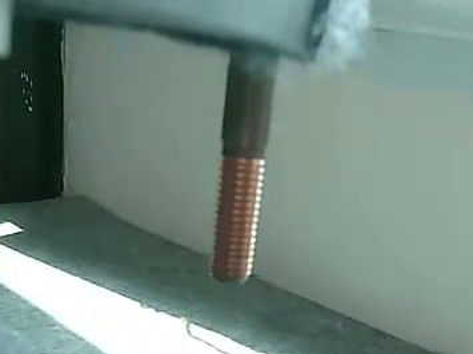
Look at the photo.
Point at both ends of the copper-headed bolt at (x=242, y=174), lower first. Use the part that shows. (x=229, y=281) and (x=257, y=57)
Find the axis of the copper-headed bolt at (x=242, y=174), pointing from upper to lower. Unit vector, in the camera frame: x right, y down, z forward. (-0.13, 0.99, 0.09)
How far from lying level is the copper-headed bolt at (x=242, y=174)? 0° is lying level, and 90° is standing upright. 83 degrees
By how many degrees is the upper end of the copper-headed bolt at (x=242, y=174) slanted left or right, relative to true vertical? 0 degrees
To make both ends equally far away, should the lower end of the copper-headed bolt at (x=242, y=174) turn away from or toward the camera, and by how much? Turn it 5 degrees toward the camera
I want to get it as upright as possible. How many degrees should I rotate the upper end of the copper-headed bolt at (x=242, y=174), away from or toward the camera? Turn it 7 degrees toward the camera
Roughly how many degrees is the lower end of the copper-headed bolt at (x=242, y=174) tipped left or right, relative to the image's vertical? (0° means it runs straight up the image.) 7 degrees left
